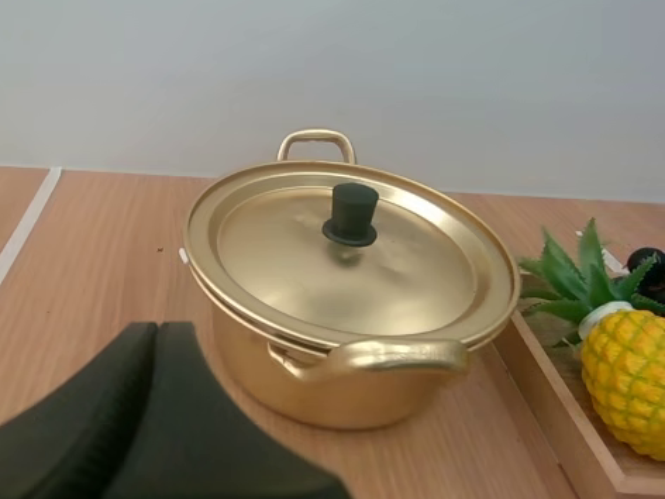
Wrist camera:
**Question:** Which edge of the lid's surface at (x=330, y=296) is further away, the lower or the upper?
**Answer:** the upper edge

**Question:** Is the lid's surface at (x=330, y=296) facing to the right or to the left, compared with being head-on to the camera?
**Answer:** to the right

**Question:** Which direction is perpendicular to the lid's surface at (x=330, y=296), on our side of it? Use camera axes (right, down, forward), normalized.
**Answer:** [0.17, -0.82, -0.55]

